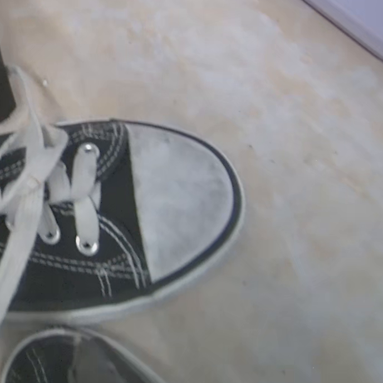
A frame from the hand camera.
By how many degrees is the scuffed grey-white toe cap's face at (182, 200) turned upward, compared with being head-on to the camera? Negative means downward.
10
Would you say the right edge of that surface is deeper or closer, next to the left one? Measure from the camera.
deeper
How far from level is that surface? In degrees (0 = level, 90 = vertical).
3 deg
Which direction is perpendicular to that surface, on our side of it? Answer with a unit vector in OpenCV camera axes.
x=0.50, y=-0.17, z=-0.85
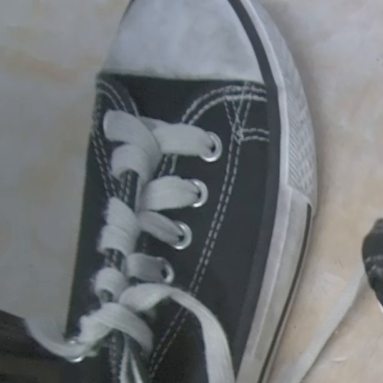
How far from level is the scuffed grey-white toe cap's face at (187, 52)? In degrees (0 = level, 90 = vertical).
9 deg
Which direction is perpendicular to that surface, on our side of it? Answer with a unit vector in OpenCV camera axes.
x=-0.50, y=-0.41, z=-0.77
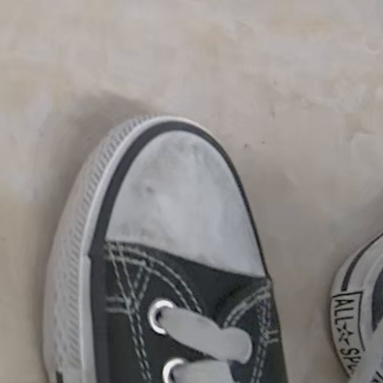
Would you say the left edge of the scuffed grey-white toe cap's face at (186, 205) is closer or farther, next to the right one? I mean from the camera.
closer
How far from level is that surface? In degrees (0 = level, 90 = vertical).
6 deg
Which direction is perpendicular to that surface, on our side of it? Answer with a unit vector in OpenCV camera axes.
x=0.72, y=-0.34, z=-0.60
